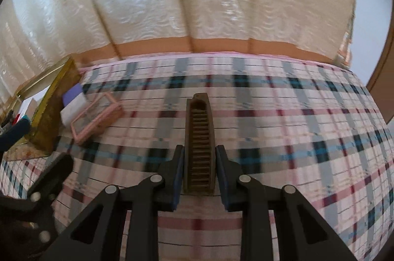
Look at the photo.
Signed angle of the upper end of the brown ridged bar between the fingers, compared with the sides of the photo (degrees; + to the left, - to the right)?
2
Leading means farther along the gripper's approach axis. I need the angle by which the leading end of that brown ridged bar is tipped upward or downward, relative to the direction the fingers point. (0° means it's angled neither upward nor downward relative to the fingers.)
38° up
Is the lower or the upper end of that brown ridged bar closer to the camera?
lower
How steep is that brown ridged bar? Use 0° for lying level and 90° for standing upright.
2°
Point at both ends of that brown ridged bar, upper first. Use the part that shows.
<197, 93> and <201, 196>
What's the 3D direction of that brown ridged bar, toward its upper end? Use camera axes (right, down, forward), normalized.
x=-0.02, y=-0.87, z=0.50
